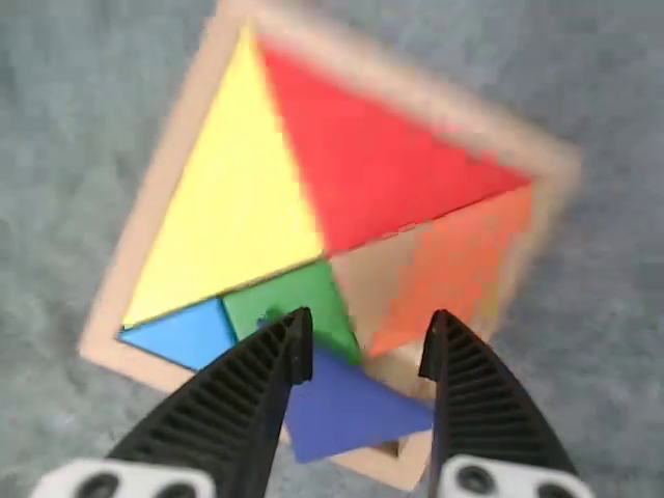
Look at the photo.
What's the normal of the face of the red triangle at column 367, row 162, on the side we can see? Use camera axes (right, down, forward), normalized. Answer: x=0.00, y=0.11, z=-0.99
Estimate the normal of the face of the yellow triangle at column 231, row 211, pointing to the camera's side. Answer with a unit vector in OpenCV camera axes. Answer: x=-0.02, y=0.11, z=-0.99
